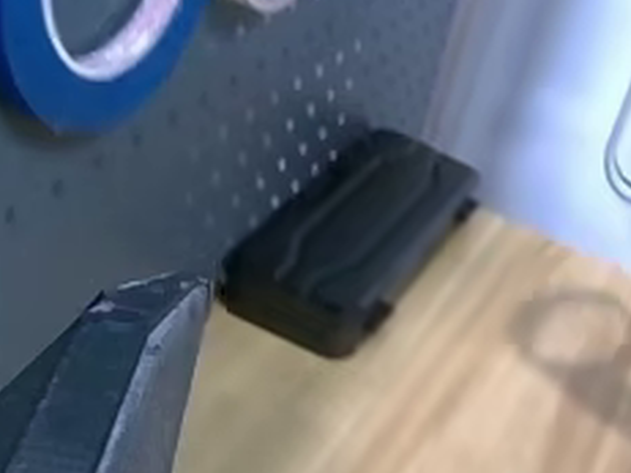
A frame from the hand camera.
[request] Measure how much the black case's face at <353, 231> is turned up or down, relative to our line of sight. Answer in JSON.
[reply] {"direction": "up", "degrees": 57}
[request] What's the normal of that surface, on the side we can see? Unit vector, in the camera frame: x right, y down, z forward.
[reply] [0.18, -0.82, -0.55]
